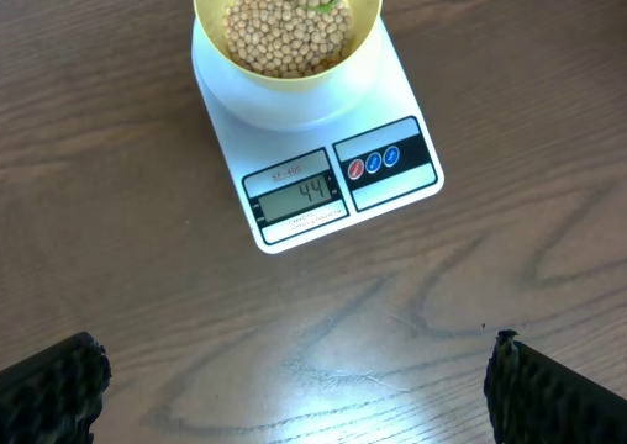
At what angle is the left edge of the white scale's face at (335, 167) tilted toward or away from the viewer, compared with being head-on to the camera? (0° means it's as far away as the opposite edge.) 7° toward the viewer
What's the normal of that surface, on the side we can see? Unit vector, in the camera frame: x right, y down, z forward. (0.06, -0.01, -1.00)
